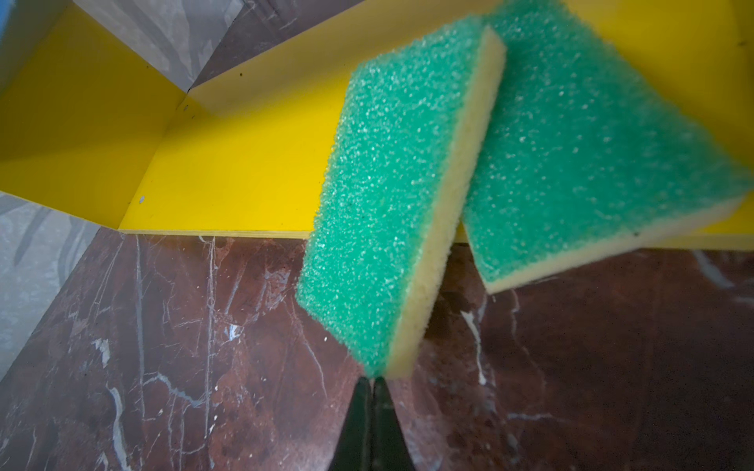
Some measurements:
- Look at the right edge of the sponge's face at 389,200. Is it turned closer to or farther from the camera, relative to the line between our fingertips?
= Closer to the camera
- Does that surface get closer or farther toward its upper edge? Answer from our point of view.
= Farther
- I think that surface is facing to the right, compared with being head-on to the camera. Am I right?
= No
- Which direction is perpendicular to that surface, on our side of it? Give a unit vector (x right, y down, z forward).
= x=-0.62, y=-0.22, z=-0.75
